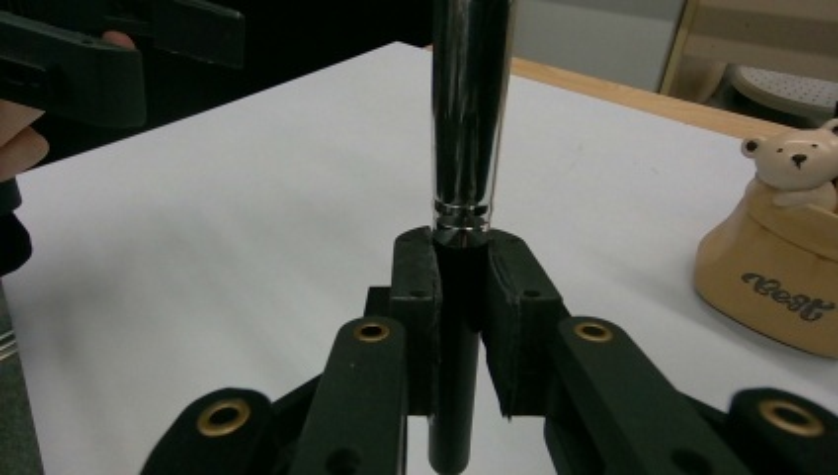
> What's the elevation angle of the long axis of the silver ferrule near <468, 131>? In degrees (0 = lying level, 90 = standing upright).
81°.
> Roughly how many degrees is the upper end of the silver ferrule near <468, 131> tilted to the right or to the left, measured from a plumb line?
Right by 2°.
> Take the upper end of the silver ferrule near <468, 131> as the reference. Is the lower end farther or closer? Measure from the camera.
Farther.
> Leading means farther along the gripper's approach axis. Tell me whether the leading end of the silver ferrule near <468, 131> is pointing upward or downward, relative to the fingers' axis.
Down.
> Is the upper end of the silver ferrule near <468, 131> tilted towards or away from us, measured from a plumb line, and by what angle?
Away by 9°.
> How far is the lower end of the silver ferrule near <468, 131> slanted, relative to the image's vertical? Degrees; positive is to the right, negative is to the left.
-3
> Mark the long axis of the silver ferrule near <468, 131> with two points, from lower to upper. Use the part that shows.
<462, 246> and <474, 0>
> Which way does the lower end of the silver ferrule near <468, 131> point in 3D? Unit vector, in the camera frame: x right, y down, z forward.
x=0.02, y=0.84, z=0.54
